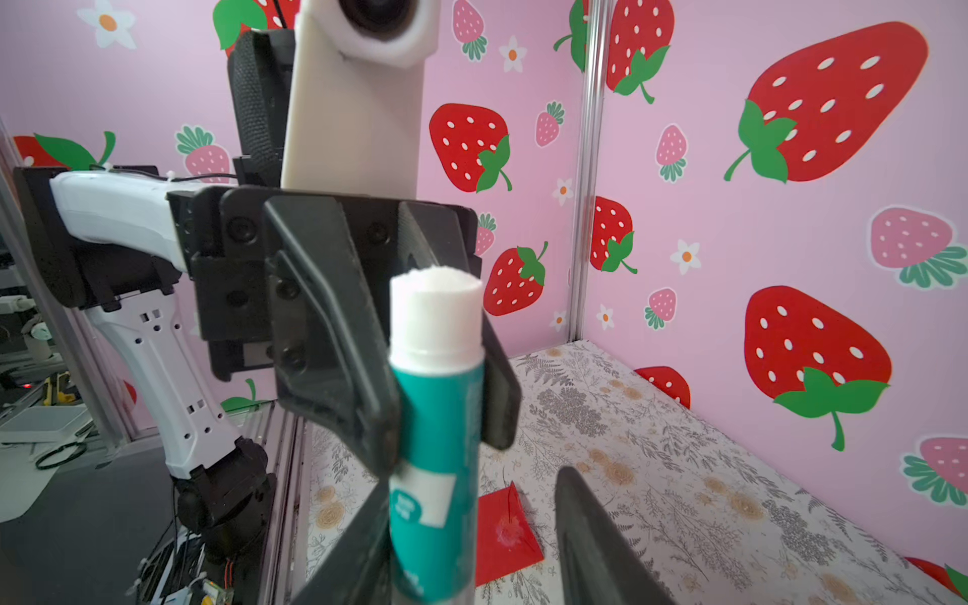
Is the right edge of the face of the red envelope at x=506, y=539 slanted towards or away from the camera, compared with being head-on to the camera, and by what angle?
0 degrees.
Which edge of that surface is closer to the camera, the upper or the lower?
The lower edge.
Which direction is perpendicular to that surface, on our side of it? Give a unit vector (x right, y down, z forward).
[-0.04, -0.92, -0.38]
